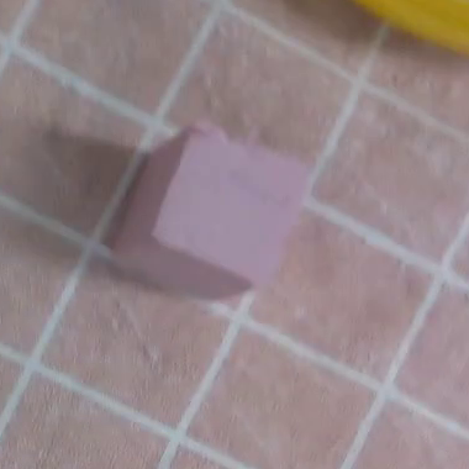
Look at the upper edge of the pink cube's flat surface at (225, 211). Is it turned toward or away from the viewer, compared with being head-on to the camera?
away
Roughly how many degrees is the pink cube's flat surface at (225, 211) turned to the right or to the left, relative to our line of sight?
right by 22 degrees
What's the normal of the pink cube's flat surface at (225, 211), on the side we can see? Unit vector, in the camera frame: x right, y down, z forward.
[0.38, -0.20, -0.90]
